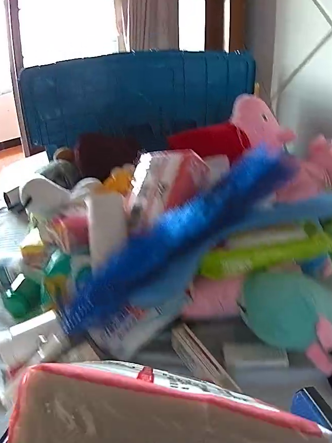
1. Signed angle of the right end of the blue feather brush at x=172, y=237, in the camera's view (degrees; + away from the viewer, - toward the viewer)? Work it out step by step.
Ends: right x=288, y=154; left x=59, y=326
Axis, left to right (right, down, forward): (0.77, -0.56, 0.31)
Result: 21
